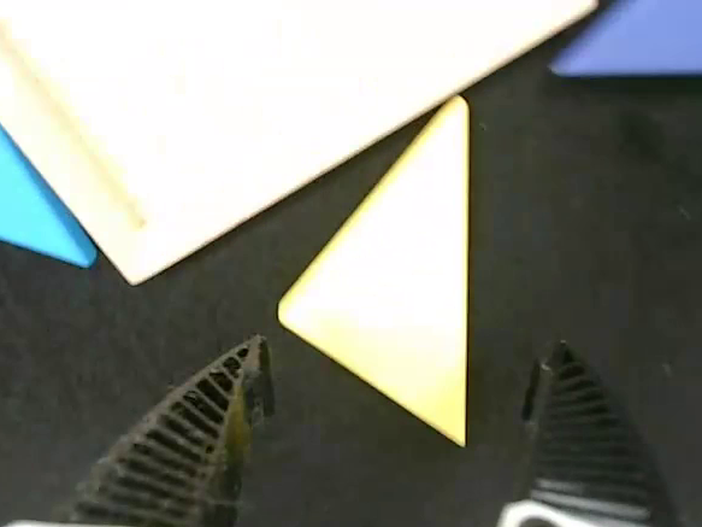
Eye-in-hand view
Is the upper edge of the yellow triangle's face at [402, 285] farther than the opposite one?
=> no
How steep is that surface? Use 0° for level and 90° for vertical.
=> 1°
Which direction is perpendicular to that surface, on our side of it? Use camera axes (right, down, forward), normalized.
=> (0.07, 0.41, -0.91)
